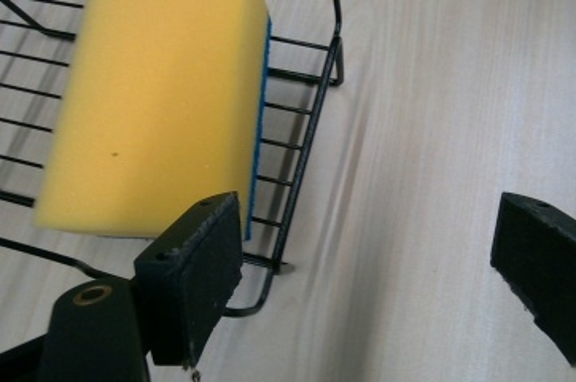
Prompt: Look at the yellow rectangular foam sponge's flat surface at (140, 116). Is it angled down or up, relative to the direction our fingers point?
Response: Up

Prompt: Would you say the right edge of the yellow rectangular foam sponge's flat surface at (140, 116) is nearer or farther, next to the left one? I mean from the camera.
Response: Nearer

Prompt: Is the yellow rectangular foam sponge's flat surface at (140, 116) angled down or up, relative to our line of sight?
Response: Up

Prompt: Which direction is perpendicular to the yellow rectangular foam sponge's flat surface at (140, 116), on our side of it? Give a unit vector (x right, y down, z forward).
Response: [-0.18, -0.22, -0.96]

